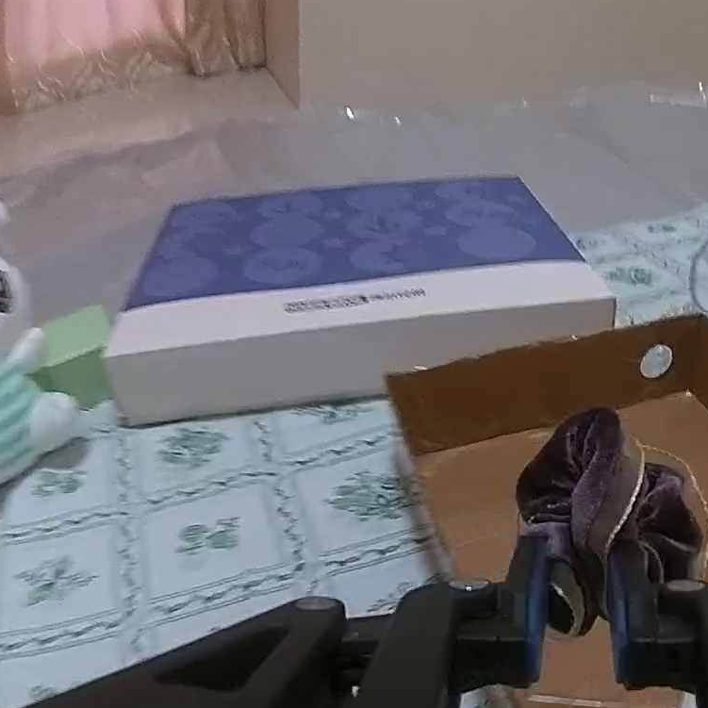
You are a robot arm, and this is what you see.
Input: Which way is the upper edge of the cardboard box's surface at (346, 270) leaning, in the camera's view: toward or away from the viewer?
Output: away from the viewer
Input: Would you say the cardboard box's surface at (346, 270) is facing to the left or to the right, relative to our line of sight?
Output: to the left
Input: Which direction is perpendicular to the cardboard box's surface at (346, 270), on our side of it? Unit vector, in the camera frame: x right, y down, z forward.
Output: [-0.09, -0.83, -0.54]
